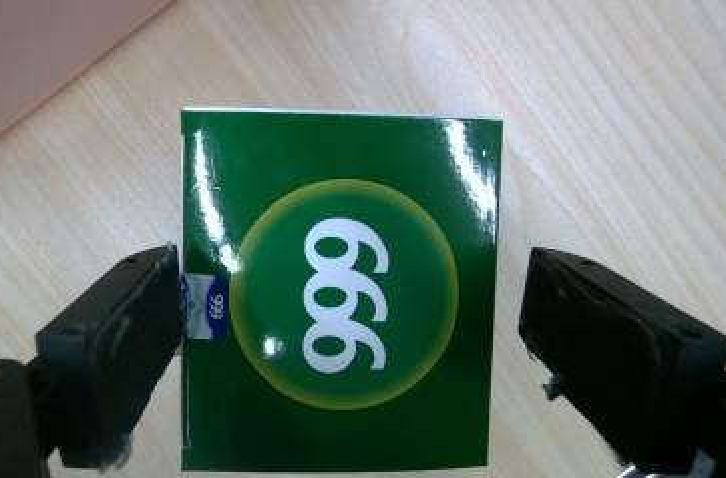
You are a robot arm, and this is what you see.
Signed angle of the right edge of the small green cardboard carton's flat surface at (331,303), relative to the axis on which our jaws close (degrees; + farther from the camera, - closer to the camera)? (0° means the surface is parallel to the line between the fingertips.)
3
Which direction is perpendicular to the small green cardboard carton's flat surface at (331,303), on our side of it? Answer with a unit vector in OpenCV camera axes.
(0.18, 0.04, -0.98)
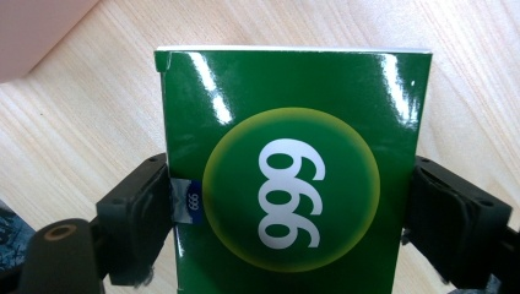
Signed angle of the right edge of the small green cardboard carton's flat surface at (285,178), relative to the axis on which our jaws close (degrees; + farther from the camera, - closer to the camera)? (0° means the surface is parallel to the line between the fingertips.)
-3
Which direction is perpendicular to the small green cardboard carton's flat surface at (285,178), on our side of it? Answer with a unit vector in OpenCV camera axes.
(-0.04, 0.27, -0.96)
